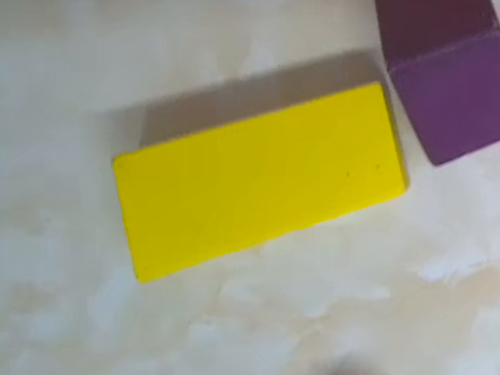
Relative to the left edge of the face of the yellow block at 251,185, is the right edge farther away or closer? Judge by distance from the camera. closer
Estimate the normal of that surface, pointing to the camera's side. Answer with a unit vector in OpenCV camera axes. (-0.24, 0.13, -0.96)
